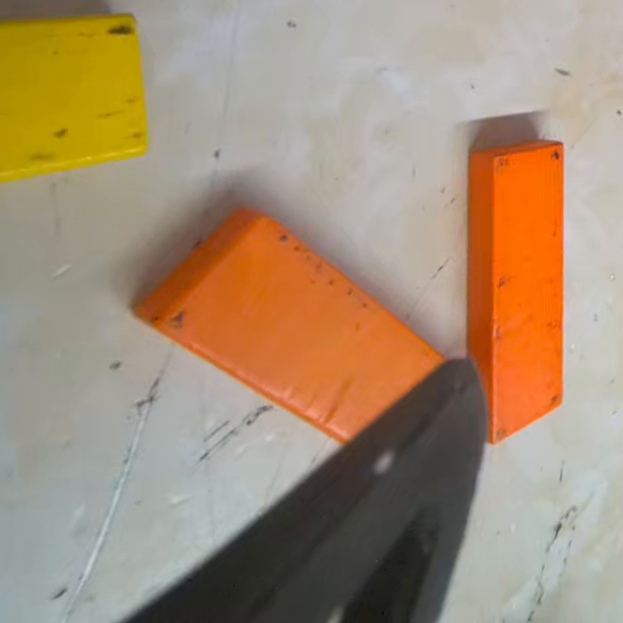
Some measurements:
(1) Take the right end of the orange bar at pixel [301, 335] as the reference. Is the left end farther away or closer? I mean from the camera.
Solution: closer
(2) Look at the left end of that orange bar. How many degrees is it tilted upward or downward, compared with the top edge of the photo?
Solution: 37 degrees up
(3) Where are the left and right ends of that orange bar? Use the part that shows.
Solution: [192, 251] and [403, 412]
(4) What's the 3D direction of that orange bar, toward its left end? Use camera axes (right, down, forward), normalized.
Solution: [-0.65, -0.57, -0.50]
